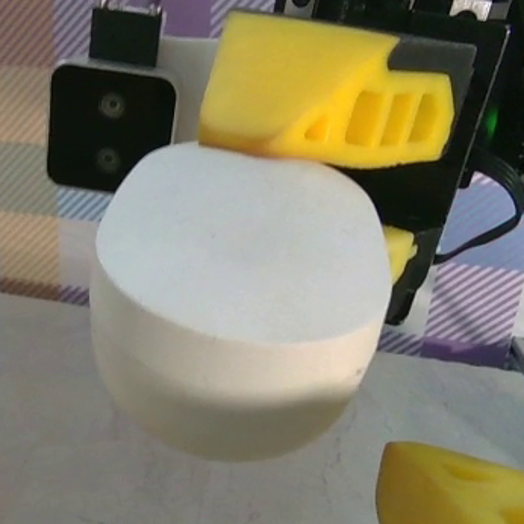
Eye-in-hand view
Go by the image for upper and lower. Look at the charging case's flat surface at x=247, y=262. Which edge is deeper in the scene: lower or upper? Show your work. Normal (right, down, forward): x=0.21, y=-0.76, z=-0.62
Result: The upper edge.
